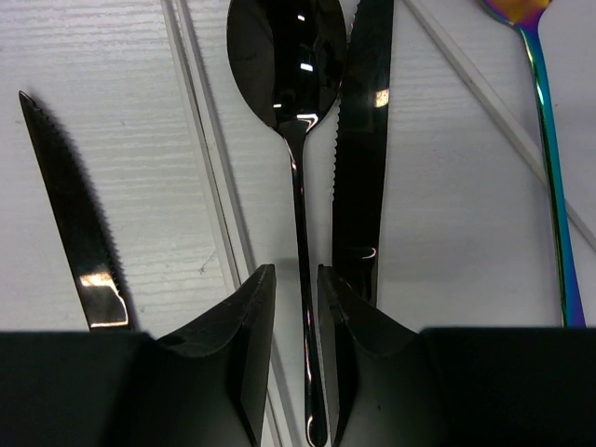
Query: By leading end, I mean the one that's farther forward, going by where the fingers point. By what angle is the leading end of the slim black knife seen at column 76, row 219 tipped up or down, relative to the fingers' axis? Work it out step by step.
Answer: Ends: upper column 32, row 91; lower column 117, row 334
Axis, lower to upper (right, down, forward): x=-0.14, y=-0.94, z=-0.32
Fingers: x=0.00, y=-0.76, z=0.65
Result: up by 59 degrees
